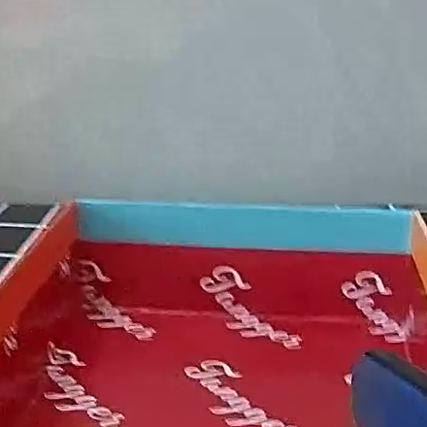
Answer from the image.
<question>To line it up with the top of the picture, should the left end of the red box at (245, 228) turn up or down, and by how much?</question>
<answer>turn it down by 2°</answer>
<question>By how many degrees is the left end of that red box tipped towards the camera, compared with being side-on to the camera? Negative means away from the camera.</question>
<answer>-4</answer>
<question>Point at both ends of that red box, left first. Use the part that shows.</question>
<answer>(76, 221) and (413, 233)</answer>
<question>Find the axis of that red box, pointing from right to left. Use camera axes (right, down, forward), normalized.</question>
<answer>(-0.99, -0.04, 0.11)</answer>
